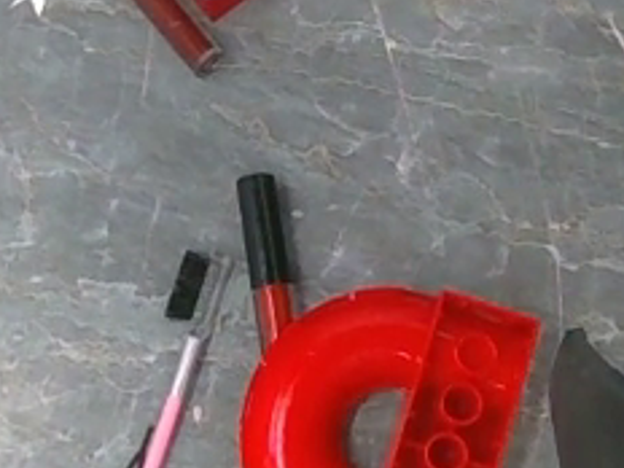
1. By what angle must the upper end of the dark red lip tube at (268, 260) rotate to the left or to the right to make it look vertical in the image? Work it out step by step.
Ends: upper (257, 173); lower (279, 349)
Result: Turn it 7° right
